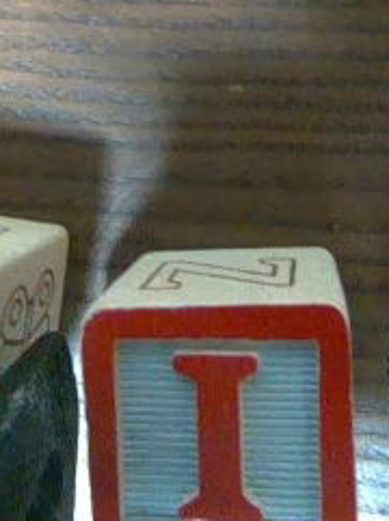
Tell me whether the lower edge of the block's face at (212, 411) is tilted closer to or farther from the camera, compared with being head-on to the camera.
Farther.
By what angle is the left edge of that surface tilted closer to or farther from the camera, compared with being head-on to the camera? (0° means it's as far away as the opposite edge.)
3° farther.
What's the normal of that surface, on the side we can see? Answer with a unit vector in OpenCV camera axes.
[-0.07, 0.21, -0.98]
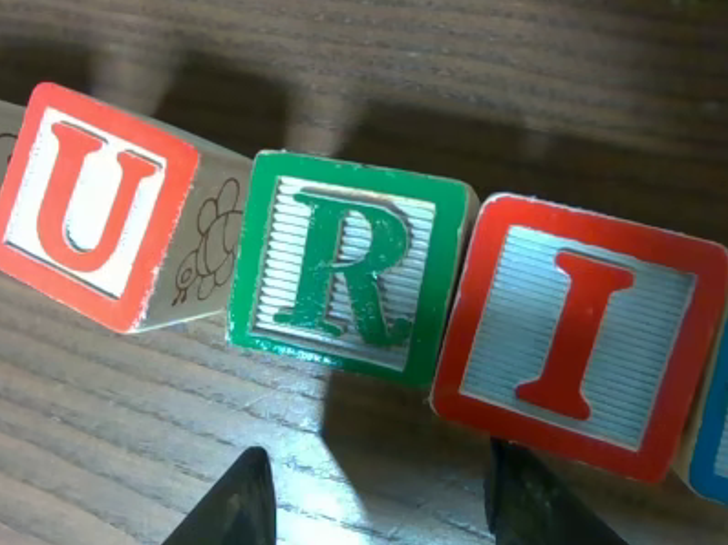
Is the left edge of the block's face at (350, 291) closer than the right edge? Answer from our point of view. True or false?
False.
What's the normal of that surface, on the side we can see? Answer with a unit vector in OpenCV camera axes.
[-0.24, 0.05, -0.97]
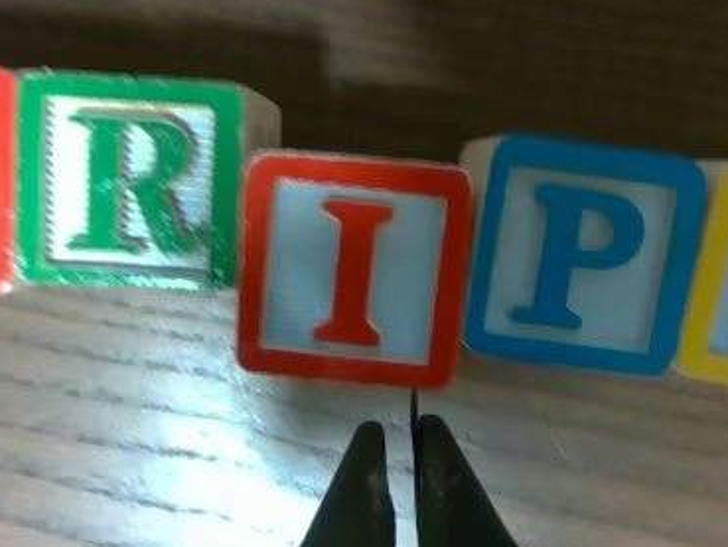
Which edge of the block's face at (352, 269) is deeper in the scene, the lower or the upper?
Lower.
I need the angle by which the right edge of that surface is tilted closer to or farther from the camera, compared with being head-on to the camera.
2° closer.
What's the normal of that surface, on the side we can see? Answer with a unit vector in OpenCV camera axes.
[-0.01, 0.17, -0.98]
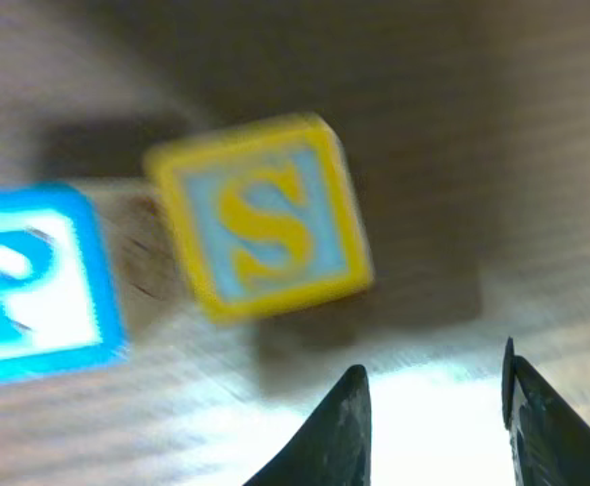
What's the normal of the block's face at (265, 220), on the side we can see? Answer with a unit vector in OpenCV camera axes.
[-0.14, 0.12, -0.98]
